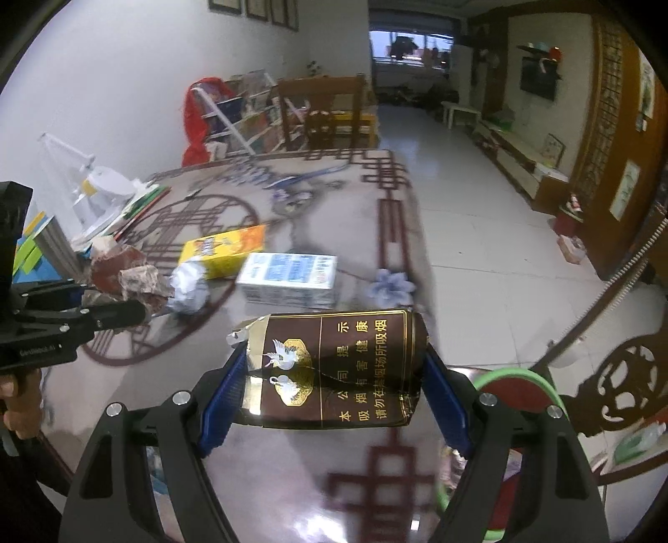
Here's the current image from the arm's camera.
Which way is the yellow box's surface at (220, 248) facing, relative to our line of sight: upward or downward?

Up

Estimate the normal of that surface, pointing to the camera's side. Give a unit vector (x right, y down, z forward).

(-0.01, -0.69, -0.73)

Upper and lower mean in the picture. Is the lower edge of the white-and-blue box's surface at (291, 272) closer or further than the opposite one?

Closer

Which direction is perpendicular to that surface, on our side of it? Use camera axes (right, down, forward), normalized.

(-0.06, -0.68, -0.74)

